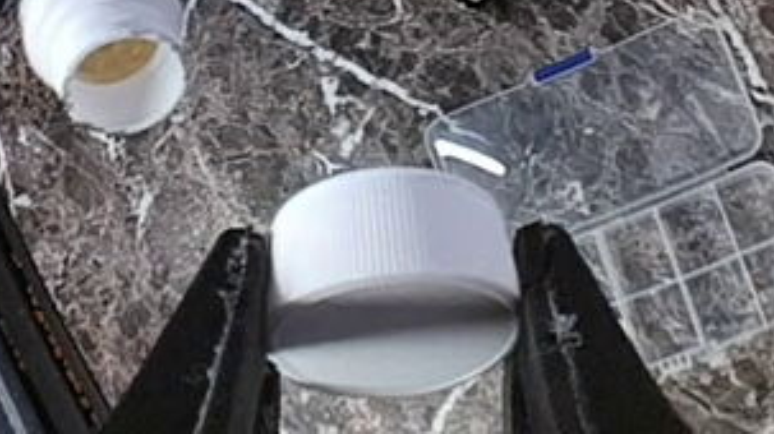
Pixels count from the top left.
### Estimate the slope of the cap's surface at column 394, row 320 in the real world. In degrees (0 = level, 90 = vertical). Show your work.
Normal (right, down, forward): [0.08, 0.78, -0.62]
Up: [-0.39, -0.13, -0.91]
Result: 64 degrees

